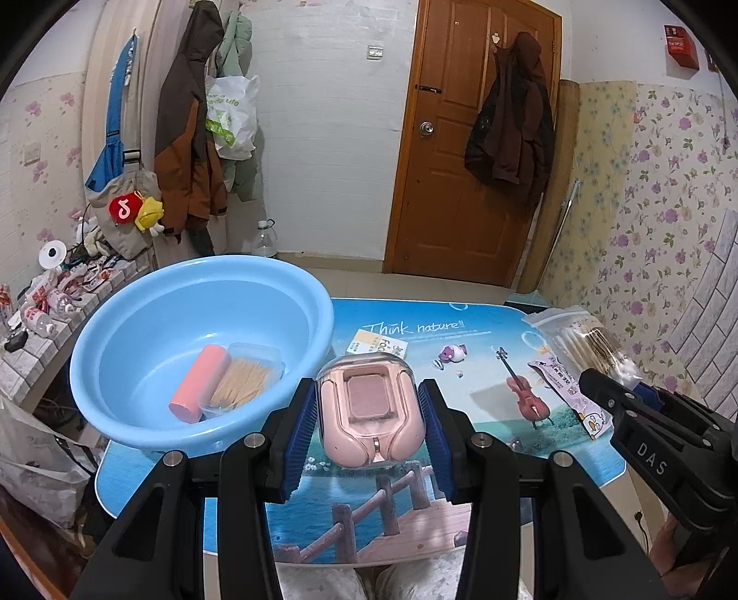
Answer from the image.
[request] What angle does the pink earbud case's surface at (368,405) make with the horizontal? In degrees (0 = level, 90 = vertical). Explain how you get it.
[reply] Normal (right, down, forward): x=0.06, y=-0.71, z=-0.70
Up: x=0.11, y=-0.85, z=-0.51
Result: 14°
